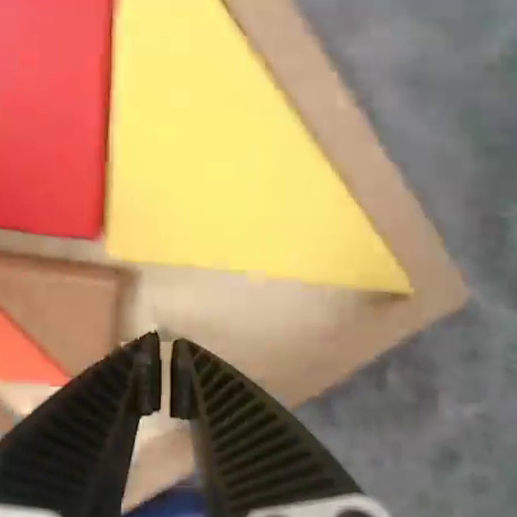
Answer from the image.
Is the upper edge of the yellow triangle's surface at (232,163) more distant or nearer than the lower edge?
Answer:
nearer
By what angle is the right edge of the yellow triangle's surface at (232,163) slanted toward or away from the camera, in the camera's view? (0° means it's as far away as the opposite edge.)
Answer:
7 degrees away from the camera
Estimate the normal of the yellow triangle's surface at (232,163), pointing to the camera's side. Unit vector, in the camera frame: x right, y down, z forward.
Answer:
x=0.16, y=0.39, z=-0.91
